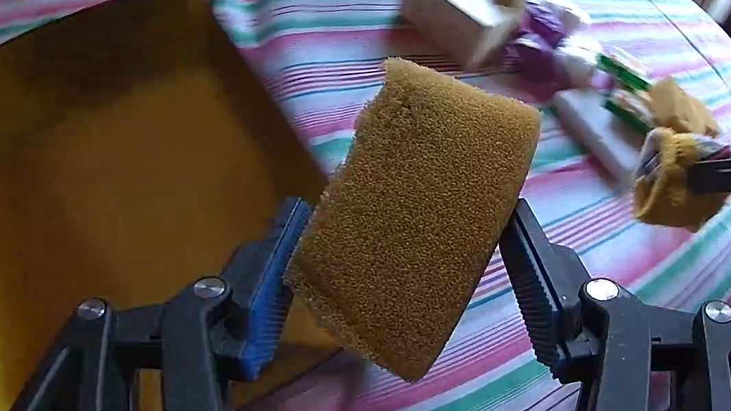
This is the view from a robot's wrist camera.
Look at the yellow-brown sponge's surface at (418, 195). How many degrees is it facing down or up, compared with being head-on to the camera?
Up by 17 degrees
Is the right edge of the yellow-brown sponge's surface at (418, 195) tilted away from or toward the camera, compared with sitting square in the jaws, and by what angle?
Away from the camera by 1 degree
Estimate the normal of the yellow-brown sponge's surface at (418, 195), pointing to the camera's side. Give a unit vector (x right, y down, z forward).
(-0.05, -0.27, -0.96)
